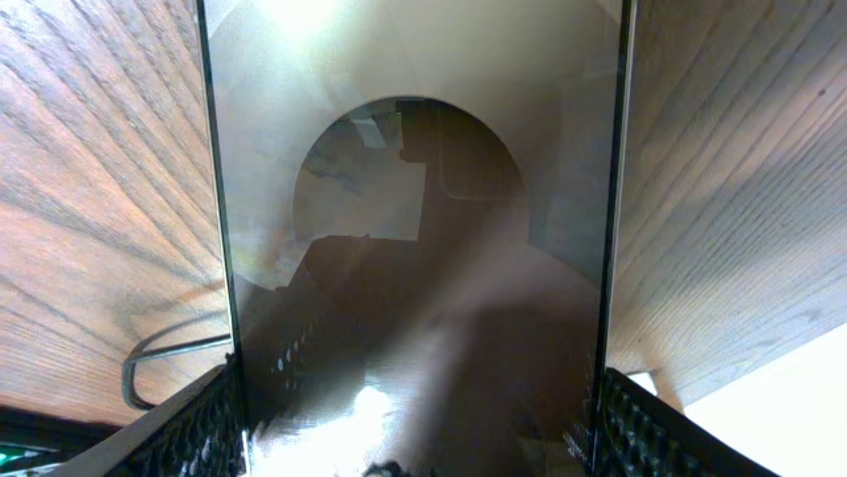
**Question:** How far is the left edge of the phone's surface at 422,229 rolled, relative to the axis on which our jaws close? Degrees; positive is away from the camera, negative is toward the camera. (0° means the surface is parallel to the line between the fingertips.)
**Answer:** 6

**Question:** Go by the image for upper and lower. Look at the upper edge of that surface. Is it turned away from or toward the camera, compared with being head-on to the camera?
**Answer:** toward the camera

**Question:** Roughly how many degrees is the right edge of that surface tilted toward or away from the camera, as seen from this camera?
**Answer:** 7° toward the camera

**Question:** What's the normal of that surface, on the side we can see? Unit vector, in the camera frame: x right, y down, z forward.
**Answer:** x=-0.11, y=0.18, z=-0.98

